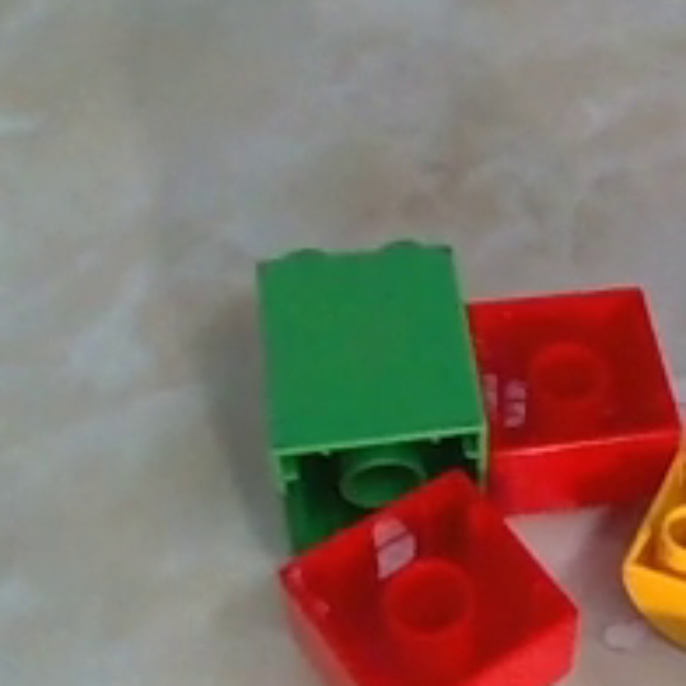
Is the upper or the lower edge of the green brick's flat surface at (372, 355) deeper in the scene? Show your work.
Normal (right, down, forward): x=-0.09, y=-0.64, z=-0.77
Result: The upper edge.

